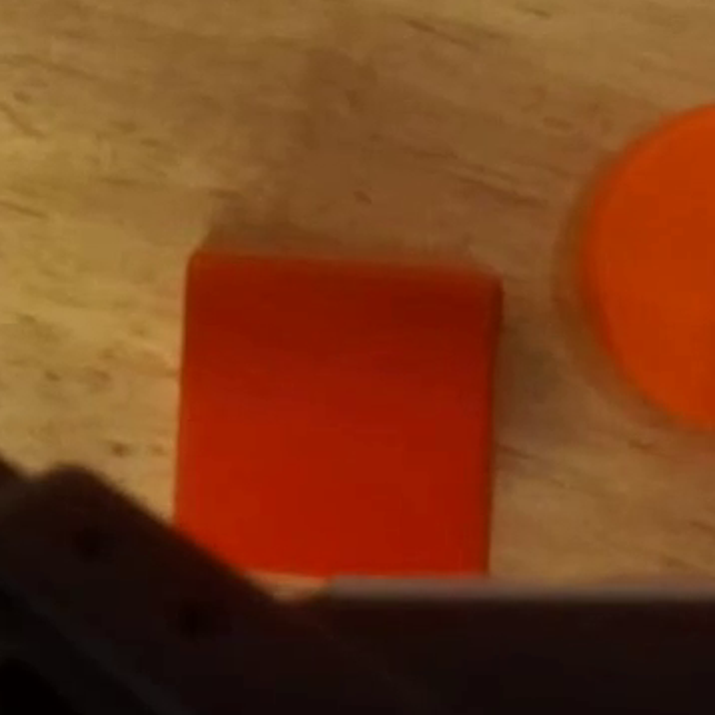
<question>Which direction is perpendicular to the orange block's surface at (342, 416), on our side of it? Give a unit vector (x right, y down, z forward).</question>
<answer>(0.03, 0.17, -0.99)</answer>
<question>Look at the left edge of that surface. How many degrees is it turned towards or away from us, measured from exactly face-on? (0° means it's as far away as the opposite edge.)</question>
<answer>Towards by 1°</answer>
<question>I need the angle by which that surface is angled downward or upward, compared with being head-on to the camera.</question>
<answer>Down by 12°</answer>
